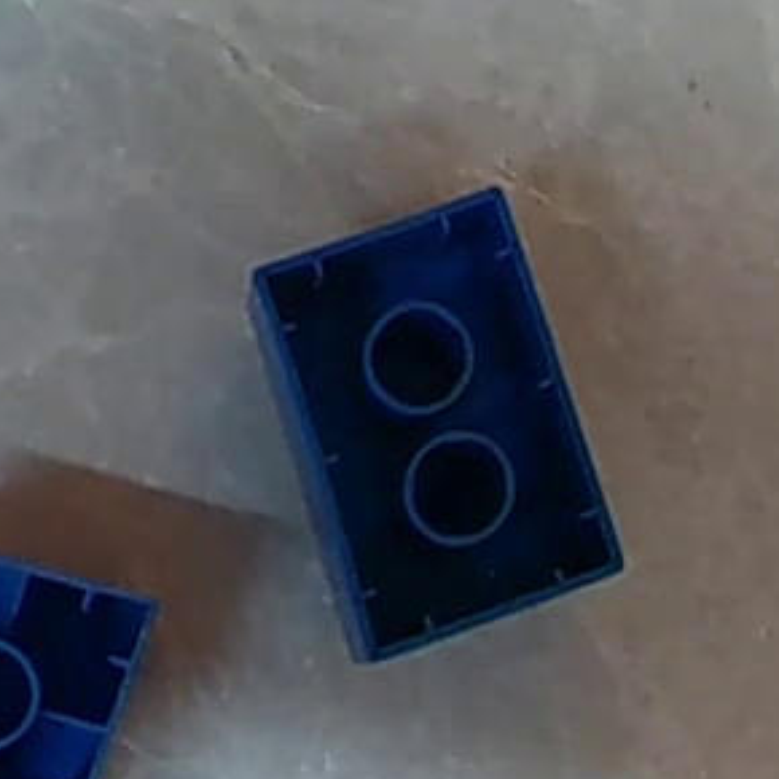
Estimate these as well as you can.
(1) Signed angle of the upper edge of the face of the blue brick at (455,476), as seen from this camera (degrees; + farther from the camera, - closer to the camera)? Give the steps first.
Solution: Normal (right, down, forward): x=0.05, y=-0.16, z=-0.99
Result: 6
